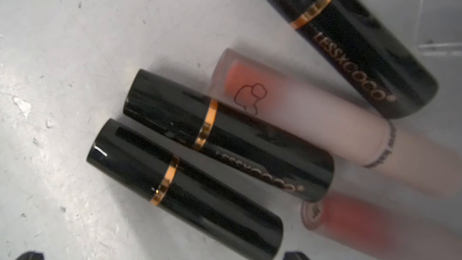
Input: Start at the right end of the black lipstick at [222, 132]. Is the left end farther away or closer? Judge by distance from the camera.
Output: Closer
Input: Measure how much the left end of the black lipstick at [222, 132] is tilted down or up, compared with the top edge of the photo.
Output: Up by 26 degrees
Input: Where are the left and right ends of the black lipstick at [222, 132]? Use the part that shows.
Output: [130, 88] and [329, 184]
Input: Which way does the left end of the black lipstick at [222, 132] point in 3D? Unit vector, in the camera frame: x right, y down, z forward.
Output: [-0.89, -0.40, -0.22]
